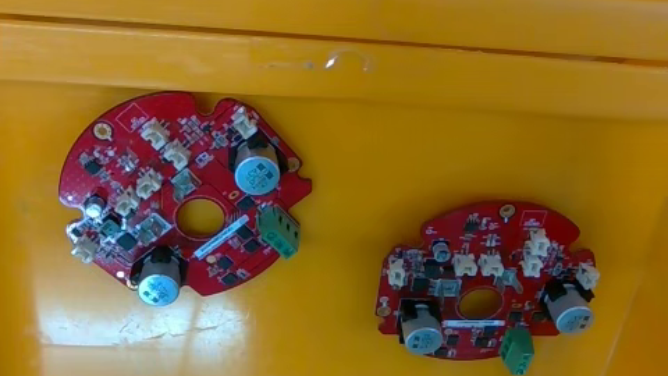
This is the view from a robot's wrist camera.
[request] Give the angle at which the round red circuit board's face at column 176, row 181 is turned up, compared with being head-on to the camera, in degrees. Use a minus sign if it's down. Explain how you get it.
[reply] Normal (right, down, forward): (0.17, 0.49, -0.85)
Result: -29
